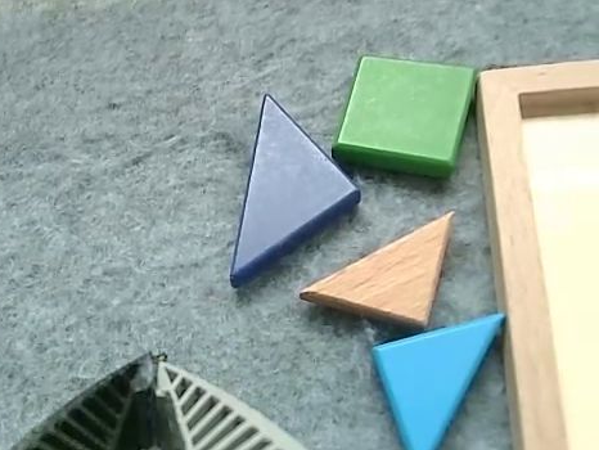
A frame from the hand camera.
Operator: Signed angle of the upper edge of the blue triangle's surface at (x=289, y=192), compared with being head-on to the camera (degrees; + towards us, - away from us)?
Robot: -28
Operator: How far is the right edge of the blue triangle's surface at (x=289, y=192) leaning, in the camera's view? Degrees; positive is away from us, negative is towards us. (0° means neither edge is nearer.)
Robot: -5
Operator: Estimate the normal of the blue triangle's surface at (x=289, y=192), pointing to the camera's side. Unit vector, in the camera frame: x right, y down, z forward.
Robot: (-0.06, -0.43, -0.90)
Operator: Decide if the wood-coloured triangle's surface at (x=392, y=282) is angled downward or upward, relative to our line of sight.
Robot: up
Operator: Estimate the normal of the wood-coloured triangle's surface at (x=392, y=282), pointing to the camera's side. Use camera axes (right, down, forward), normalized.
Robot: (-0.07, -0.42, -0.90)
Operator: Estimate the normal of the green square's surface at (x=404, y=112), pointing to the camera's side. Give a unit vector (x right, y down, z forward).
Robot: (-0.07, -0.42, -0.90)
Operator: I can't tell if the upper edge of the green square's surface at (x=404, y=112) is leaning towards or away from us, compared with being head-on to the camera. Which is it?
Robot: away
